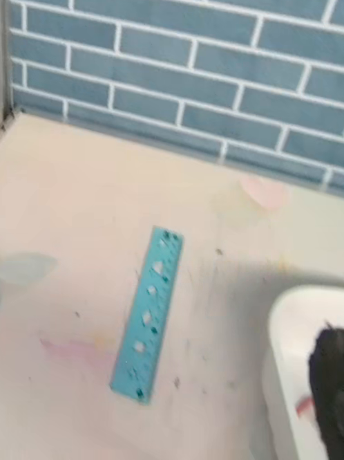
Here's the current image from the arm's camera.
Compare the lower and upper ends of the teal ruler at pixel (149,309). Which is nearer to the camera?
lower

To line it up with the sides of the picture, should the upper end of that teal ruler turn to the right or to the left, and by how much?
turn it left by 13°

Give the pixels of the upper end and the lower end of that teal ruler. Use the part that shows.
(168,230) and (128,397)

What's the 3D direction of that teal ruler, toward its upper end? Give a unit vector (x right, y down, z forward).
x=0.19, y=-0.69, z=0.69

